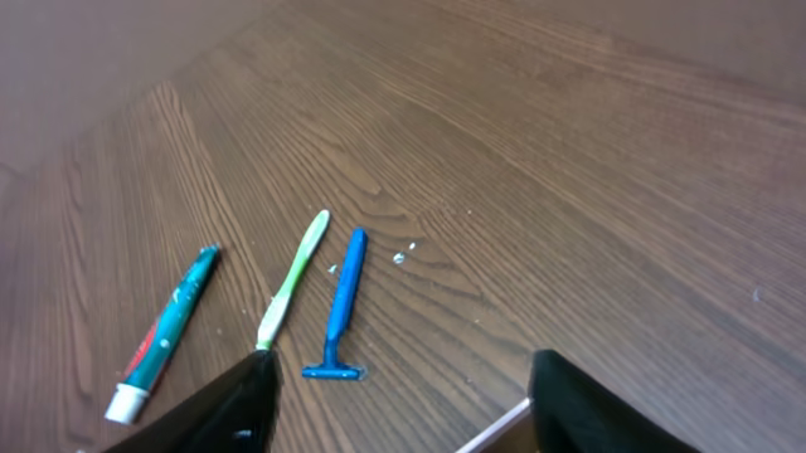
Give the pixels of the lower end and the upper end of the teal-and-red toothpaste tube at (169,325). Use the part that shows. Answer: (115,421) and (214,244)
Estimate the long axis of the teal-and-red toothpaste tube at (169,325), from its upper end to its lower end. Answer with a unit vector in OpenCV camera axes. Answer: x=-0.22, y=0.80, z=-0.55
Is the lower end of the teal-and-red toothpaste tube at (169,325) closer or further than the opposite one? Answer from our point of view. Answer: closer
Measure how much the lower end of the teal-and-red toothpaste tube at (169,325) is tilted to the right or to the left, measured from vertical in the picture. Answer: left by 29°
